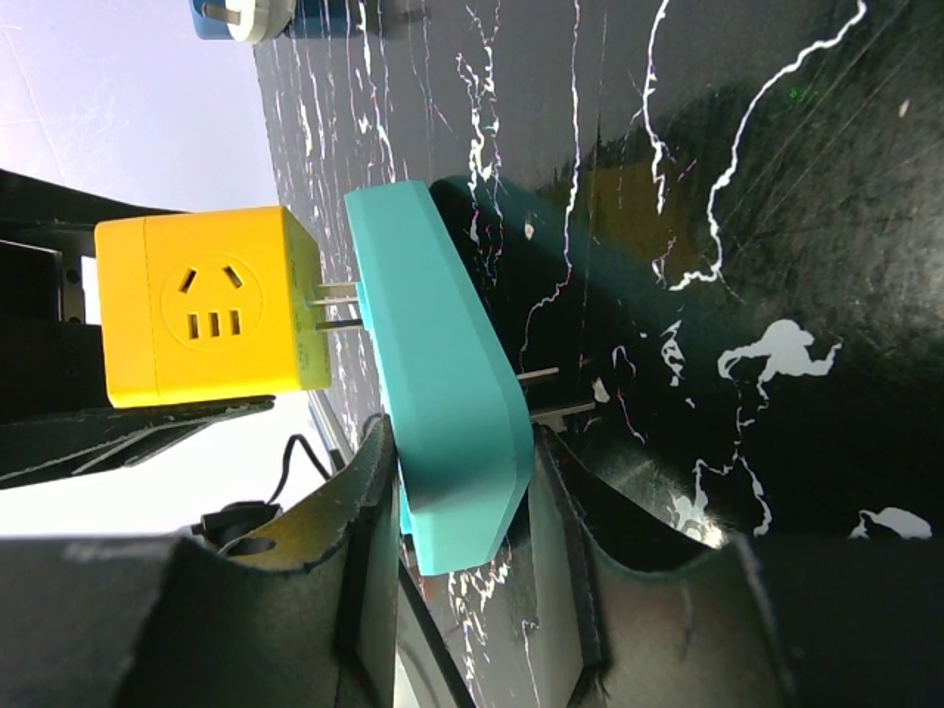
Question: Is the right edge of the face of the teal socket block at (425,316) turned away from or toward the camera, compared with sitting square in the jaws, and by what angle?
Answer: toward by 2 degrees

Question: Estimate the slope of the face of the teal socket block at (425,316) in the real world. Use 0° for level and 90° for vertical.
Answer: 82 degrees

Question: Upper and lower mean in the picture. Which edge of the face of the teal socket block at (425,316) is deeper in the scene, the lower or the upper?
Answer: upper

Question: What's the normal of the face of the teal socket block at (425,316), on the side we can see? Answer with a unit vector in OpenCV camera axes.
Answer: [-0.06, -0.75, -0.66]

